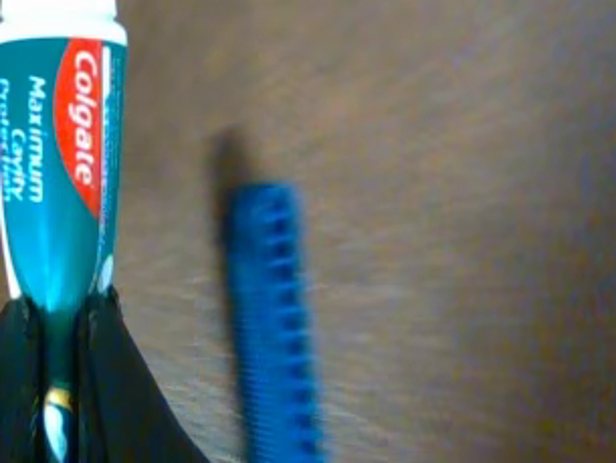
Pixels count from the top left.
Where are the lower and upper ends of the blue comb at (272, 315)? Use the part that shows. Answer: (290, 462) and (255, 184)
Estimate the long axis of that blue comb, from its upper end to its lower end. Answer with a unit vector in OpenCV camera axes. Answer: (0.10, 0.99, 0.13)
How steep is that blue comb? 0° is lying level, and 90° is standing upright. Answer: 5 degrees
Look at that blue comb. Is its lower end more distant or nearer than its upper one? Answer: More distant
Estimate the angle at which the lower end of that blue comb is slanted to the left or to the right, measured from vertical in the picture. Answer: Right by 7 degrees
